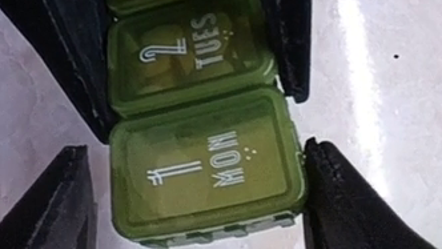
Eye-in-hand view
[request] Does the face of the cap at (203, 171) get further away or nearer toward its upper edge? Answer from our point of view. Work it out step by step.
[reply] Normal (right, down, forward): [-0.23, -0.31, -0.92]
Result: further away
